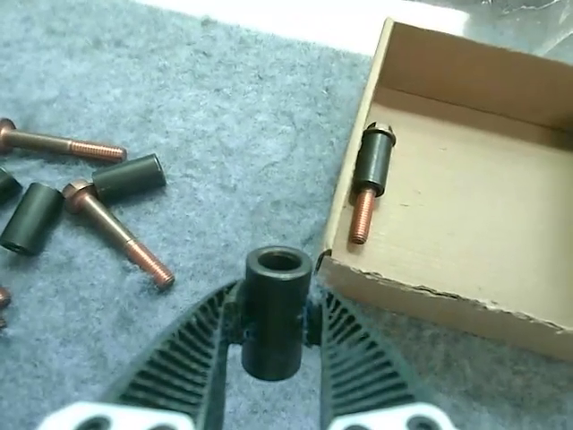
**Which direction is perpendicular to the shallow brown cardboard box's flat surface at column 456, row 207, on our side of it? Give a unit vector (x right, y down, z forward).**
[0.04, -0.45, -0.89]

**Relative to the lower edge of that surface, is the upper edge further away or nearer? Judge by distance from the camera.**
further away

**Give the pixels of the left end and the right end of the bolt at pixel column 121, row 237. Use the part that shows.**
column 66, row 185 and column 171, row 285

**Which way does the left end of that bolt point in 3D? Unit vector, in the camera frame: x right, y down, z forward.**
[-0.75, -0.64, 0.19]

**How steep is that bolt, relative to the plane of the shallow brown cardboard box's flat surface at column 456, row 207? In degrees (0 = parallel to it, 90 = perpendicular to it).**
5 degrees

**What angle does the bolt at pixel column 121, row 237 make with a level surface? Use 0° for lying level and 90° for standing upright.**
5 degrees

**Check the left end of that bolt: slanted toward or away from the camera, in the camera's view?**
away

